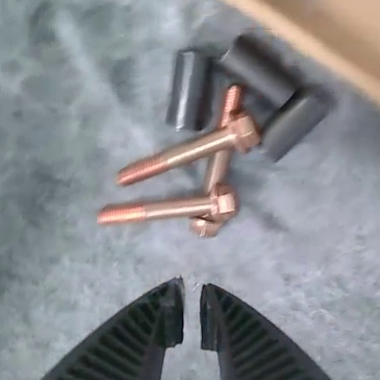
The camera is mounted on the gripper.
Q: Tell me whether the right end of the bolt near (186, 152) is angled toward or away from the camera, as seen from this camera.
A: toward the camera
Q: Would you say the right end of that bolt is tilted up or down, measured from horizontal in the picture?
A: up
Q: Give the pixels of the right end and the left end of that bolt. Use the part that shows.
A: (256, 126) and (116, 178)
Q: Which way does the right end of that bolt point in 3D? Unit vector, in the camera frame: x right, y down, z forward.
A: x=0.90, y=-0.32, z=-0.30
